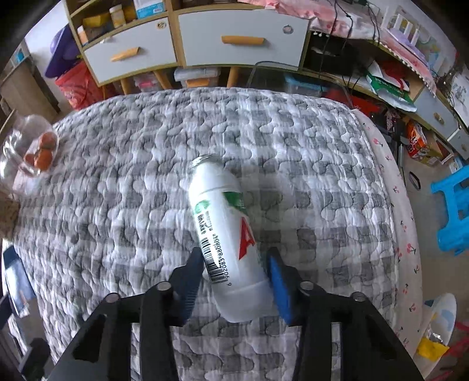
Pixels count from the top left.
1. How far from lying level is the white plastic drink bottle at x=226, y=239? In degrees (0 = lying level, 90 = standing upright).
1 degree
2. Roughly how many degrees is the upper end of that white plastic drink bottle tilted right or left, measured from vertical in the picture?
left by 15 degrees
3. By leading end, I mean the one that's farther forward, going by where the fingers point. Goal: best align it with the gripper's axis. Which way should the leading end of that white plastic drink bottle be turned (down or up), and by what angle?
turn it down by 54 degrees
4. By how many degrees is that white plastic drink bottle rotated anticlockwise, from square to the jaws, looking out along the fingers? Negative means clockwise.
19
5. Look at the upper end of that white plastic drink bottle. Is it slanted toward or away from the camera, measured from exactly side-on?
away
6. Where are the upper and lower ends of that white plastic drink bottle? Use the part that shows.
x=205, y=154 and x=250, y=323
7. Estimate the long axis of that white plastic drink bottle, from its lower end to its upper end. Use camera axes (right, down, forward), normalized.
x=-0.27, y=-0.87, z=0.42
